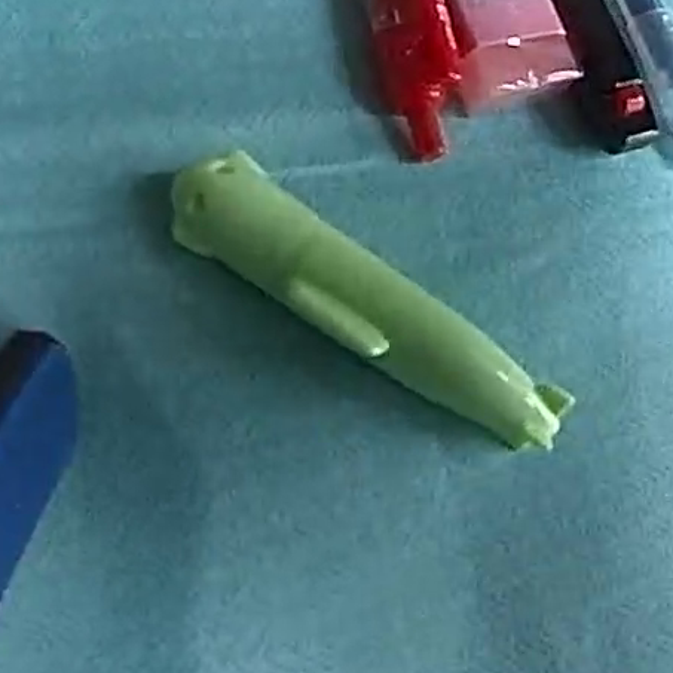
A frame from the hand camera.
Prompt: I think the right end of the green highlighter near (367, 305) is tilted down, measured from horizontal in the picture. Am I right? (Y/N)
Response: Y

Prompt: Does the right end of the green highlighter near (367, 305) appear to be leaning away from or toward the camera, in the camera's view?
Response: away from the camera

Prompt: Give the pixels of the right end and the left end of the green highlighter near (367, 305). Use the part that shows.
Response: (559, 431) and (180, 171)

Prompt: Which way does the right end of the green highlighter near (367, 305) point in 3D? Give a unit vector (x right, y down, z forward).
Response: [0.81, 0.56, 0.17]

